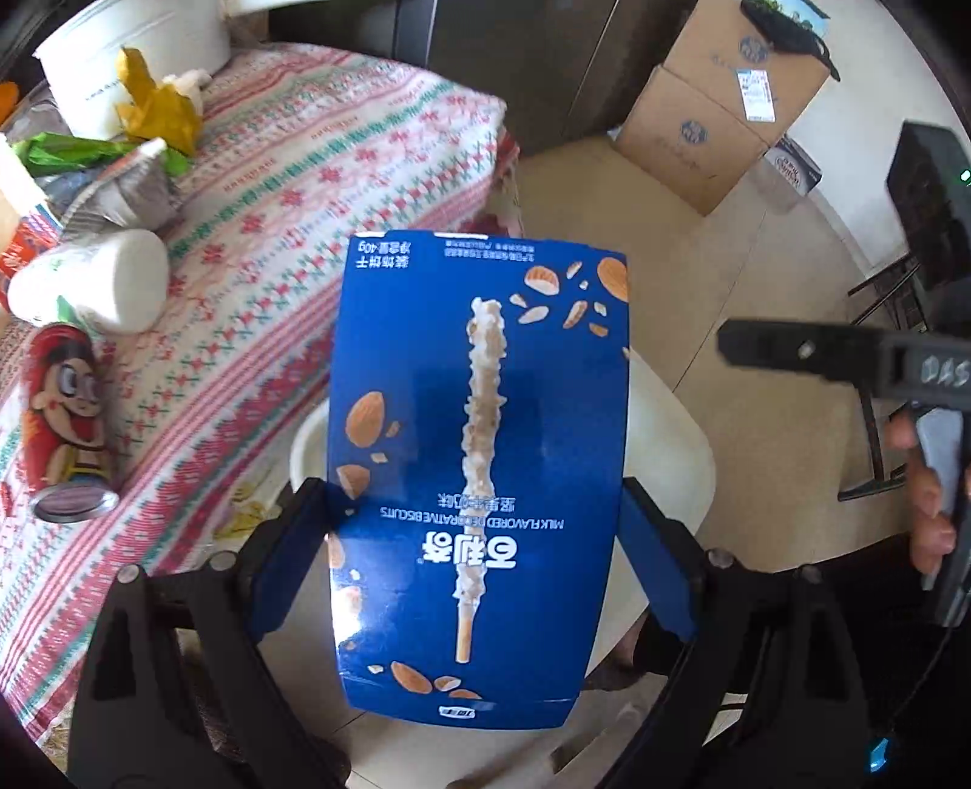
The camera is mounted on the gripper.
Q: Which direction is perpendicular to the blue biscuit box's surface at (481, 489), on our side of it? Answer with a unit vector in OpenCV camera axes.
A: x=0.01, y=-0.09, z=-1.00
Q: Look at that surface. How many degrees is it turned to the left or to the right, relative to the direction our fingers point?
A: 3 deg left
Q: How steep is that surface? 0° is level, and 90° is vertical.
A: 16 deg
